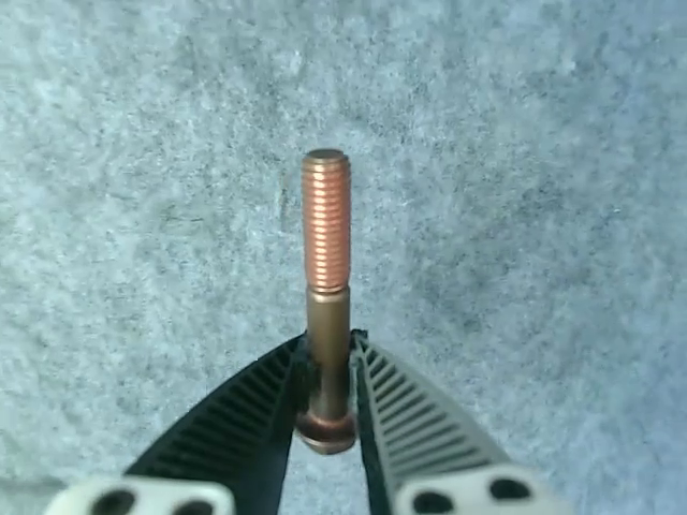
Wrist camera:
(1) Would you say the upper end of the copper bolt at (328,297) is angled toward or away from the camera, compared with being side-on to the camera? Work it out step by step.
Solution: Ends: upper (325,149); lower (332,453)
Axis, lower to upper (right, down, forward): (-0.01, -0.94, -0.35)
Result: Toward the camera.
